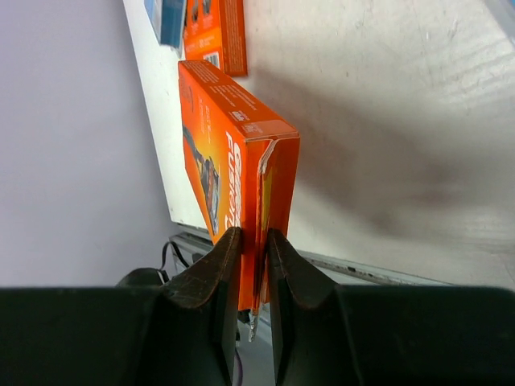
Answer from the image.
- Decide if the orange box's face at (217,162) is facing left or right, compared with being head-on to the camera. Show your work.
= Normal (right, down, forward): x=-0.94, y=0.14, z=-0.32
Result: Left
